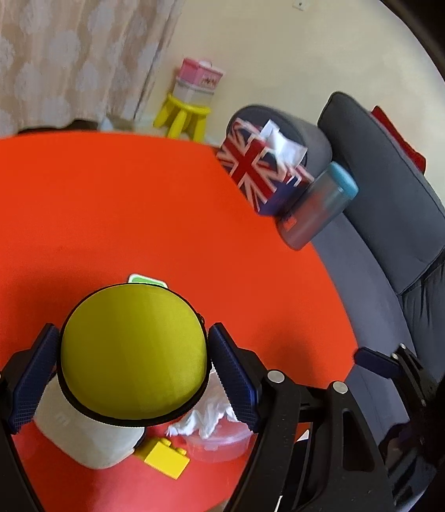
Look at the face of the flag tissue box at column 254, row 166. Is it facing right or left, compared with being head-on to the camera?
Left.
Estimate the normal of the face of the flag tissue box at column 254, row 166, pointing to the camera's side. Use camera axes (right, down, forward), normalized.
x=-0.75, y=0.09, z=-0.66
